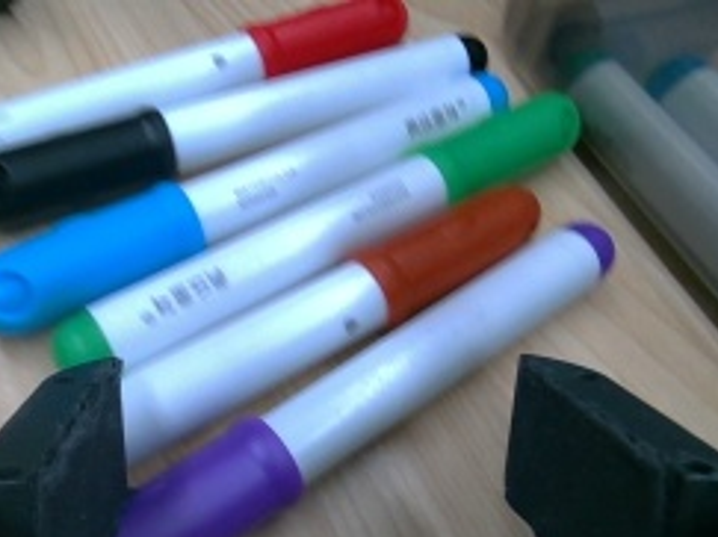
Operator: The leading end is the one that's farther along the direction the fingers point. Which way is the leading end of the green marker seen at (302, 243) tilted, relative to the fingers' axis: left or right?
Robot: Right.
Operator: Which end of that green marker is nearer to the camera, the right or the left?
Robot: Left.
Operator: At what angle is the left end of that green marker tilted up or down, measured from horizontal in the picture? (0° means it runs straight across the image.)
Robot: 26 degrees down.
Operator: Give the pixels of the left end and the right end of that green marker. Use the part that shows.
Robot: (56, 362) and (577, 112)
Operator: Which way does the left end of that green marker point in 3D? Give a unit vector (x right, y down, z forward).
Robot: x=-0.78, y=0.40, z=-0.48
